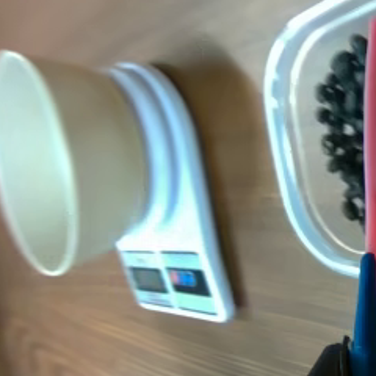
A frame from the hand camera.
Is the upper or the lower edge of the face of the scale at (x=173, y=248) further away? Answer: the lower edge
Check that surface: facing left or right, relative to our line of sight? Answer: left
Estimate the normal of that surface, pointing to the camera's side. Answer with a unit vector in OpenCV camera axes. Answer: (-0.82, 0.30, -0.48)
